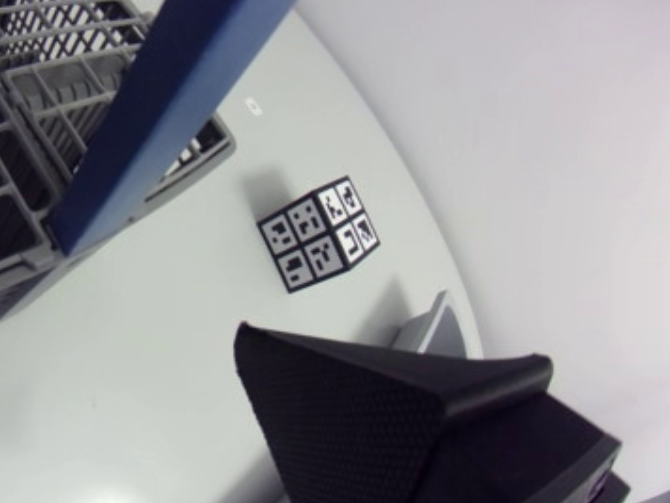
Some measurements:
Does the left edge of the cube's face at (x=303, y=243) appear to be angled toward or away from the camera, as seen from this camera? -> away
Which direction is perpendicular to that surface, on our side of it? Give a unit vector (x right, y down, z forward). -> [-0.43, 0.29, -0.85]
